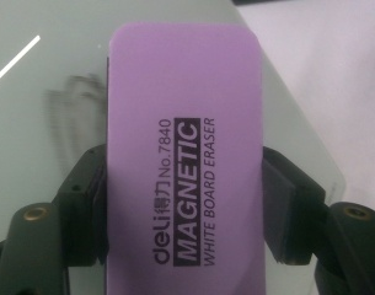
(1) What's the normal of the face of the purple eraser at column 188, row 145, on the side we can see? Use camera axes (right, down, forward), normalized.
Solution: (0.17, 0.01, -0.99)
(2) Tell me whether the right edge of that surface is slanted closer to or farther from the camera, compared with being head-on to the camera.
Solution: Farther
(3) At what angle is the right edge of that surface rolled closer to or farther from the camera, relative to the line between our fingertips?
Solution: 3 degrees farther
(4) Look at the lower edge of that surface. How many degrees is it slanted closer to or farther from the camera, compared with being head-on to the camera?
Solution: 0 degrees
